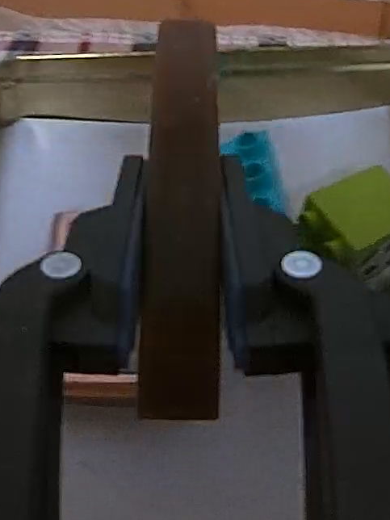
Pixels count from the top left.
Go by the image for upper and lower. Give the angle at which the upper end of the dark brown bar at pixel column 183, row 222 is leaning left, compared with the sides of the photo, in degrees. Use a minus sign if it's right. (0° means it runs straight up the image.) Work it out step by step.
Ends: upper column 183, row 21; lower column 182, row 419
Result: 0
